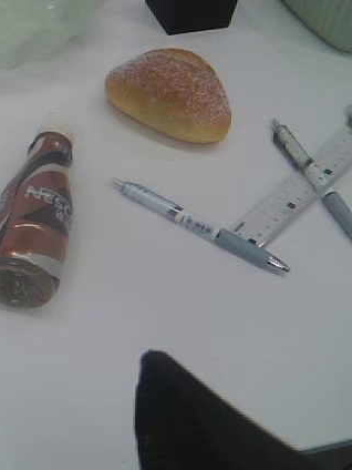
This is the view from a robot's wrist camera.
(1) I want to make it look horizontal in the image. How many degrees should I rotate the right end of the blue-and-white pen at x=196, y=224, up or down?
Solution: Turn it 28° up.
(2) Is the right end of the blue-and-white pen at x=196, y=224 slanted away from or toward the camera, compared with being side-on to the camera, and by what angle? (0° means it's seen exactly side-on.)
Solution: 6° toward.
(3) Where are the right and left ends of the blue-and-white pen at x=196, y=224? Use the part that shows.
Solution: x=288, y=273 and x=113, y=180
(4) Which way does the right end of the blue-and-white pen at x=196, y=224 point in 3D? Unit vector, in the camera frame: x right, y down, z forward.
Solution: [0.86, 0.50, -0.12]
